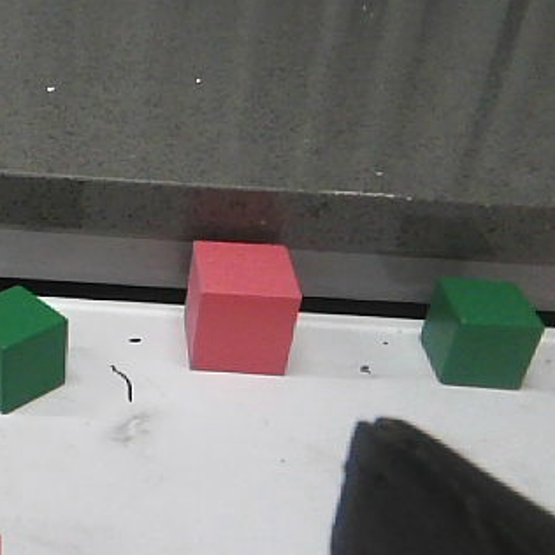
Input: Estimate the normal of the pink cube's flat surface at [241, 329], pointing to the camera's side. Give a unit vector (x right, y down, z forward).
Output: [0.14, 0.55, -0.82]
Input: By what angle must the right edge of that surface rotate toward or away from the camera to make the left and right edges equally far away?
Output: Turn it toward the camera by 7 degrees
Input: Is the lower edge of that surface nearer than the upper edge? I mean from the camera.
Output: No
